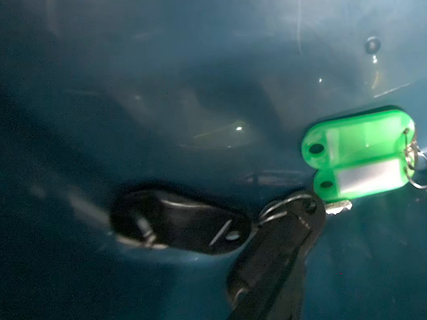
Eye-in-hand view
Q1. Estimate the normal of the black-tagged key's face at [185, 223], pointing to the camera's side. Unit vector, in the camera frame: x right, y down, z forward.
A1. [-0.29, 0.35, -0.89]

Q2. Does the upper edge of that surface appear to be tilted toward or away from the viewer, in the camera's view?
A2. toward

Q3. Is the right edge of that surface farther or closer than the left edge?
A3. closer

